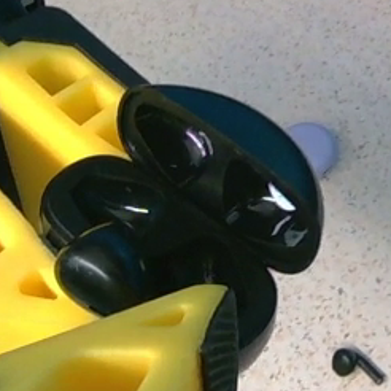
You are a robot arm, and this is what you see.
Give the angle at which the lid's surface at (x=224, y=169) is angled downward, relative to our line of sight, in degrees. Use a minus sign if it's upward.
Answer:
16
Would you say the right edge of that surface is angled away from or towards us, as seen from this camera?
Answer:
Towards
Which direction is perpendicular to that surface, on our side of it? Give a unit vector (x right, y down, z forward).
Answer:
[-0.58, 0.27, -0.77]
